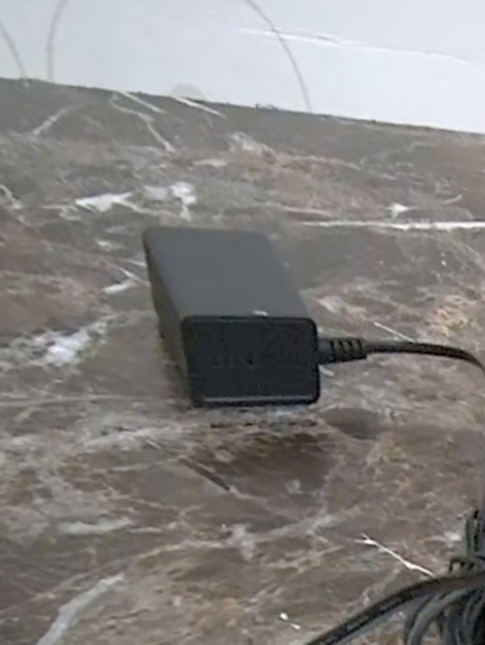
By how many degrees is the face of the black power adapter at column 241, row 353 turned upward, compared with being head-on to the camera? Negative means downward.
-26

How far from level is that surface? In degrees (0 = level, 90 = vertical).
88 degrees.

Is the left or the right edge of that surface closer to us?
The left edge.

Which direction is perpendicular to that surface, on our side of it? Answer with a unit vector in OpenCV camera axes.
(0.14, 0.42, -0.90)

